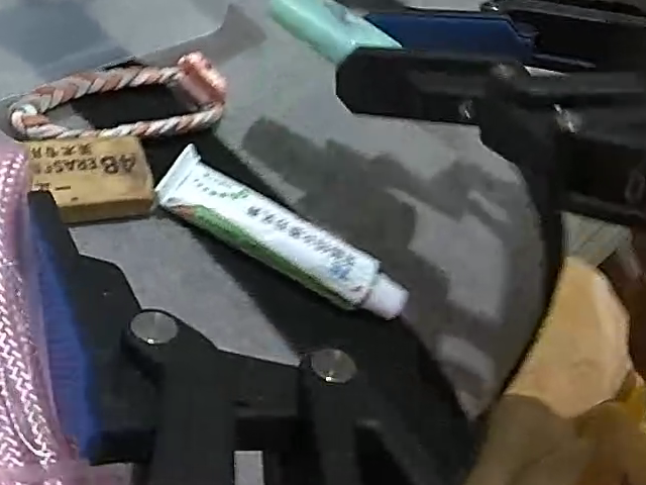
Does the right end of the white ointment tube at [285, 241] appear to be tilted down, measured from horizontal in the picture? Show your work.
Ends: right [404, 309]; left [162, 173]
Result: Yes.

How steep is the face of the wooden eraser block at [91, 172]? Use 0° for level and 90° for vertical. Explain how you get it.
Normal (right, down, forward): (0.49, -0.51, -0.71)
Up: (0.46, -0.55, -0.69)
Result: 3°.

